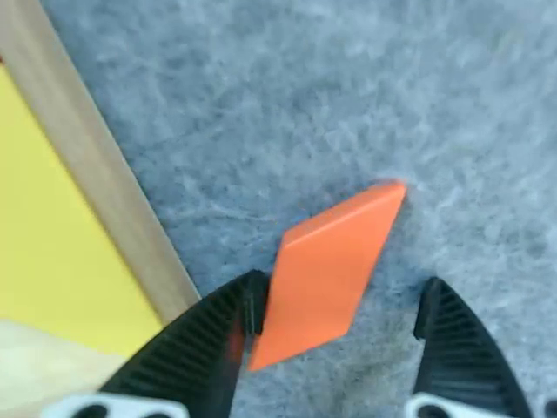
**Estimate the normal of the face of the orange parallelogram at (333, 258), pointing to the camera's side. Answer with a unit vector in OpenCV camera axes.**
[-0.05, 0.42, -0.91]

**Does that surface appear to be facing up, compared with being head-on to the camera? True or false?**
false

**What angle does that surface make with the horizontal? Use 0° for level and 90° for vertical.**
1°

